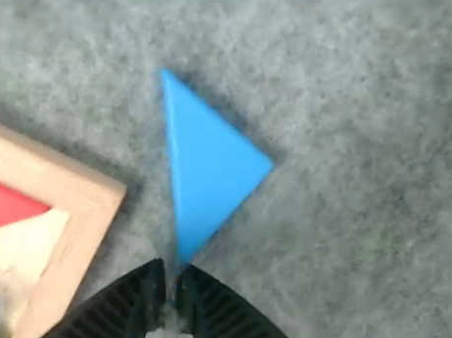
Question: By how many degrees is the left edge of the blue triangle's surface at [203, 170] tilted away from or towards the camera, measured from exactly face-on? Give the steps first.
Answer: Normal (right, down, forward): [0.16, 0.26, -0.95]
Result: Towards by 7°.

